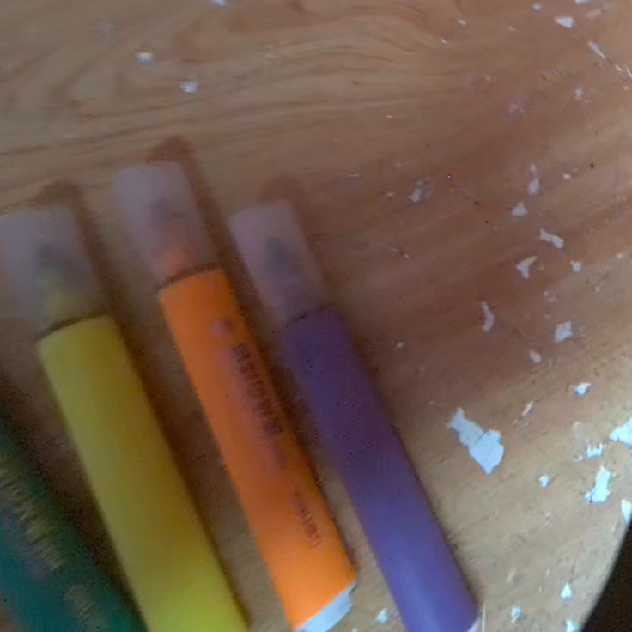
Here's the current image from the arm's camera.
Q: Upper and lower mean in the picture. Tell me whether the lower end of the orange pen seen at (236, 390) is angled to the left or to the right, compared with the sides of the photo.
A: right
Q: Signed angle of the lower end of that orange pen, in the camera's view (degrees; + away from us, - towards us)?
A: -8
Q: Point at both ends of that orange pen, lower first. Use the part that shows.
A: (332, 626) and (144, 163)
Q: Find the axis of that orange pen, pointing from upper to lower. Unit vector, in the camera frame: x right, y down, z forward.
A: (0.42, 0.89, -0.17)
